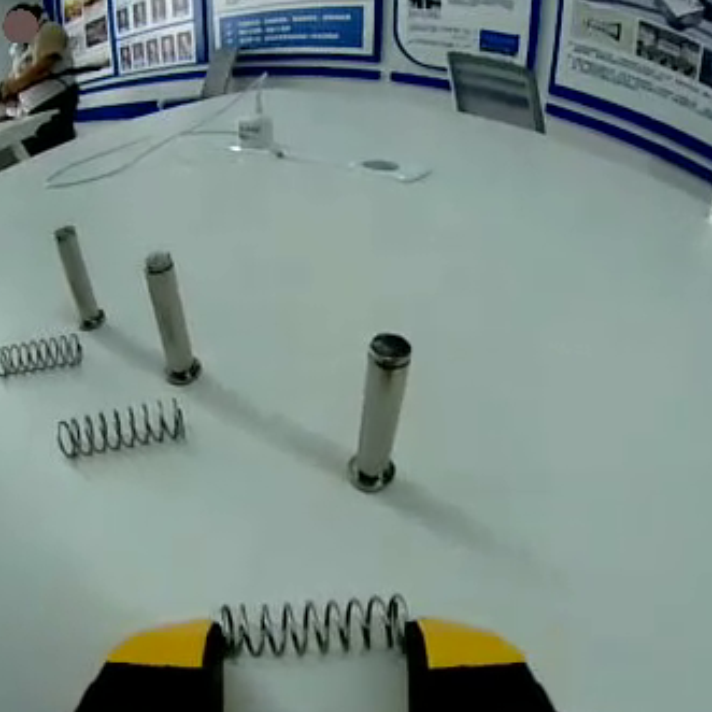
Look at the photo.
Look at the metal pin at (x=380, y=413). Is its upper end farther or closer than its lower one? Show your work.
Ends: upper (x=391, y=334); lower (x=368, y=492)
Axis, lower to upper (right, down, forward): x=0.06, y=-0.77, z=-0.64
Result: Closer

